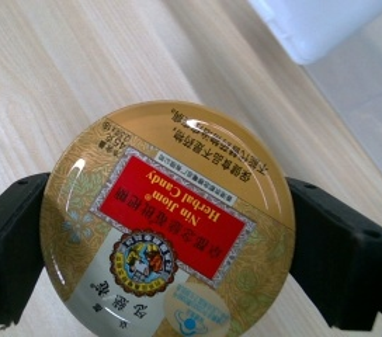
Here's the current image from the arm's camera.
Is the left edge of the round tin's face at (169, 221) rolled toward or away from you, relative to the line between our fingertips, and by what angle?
3 degrees away from me.
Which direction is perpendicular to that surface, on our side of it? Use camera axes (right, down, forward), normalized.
(0.15, -0.05, -0.99)
